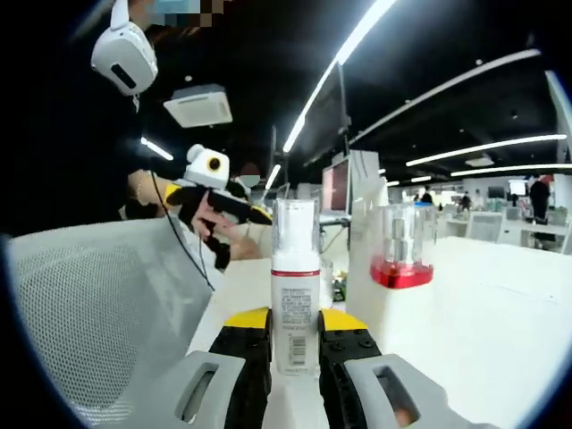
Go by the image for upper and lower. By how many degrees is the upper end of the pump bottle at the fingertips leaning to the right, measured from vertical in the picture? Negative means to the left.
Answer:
0
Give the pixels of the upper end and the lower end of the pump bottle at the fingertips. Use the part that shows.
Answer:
(296, 197) and (295, 376)
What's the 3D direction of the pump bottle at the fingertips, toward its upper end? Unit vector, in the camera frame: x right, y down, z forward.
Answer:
x=0.01, y=-0.99, z=0.10
